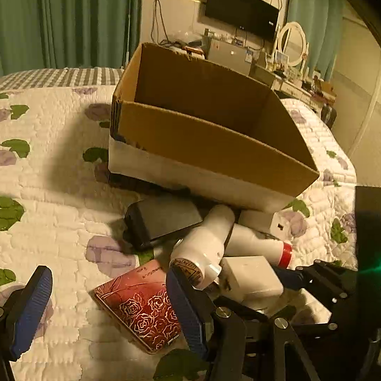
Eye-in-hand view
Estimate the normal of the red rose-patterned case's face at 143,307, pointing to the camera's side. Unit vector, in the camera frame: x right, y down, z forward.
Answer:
x=0.25, y=-0.91, z=-0.34
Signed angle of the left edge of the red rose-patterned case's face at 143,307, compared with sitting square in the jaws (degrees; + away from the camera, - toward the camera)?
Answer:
-4
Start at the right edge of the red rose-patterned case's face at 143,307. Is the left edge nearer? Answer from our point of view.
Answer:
yep
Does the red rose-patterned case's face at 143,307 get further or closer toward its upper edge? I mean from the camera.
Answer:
further
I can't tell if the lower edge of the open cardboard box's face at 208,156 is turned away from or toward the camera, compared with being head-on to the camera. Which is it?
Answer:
away from the camera
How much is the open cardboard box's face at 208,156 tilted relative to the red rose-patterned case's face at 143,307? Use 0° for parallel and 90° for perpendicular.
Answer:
62°
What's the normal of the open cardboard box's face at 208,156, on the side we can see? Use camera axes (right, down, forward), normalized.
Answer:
x=0.03, y=0.76, z=-0.65
